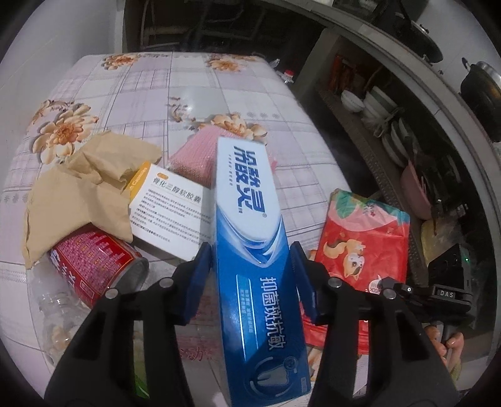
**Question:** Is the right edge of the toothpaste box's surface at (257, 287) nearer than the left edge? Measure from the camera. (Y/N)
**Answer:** N

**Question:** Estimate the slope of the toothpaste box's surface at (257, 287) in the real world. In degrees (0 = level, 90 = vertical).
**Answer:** 11°

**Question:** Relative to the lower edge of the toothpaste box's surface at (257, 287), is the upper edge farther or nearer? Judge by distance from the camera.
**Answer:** farther

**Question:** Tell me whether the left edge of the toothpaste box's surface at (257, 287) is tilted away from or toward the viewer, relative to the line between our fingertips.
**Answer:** toward the viewer

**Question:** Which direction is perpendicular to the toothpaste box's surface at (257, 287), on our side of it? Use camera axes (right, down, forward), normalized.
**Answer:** (0.21, -0.62, -0.76)

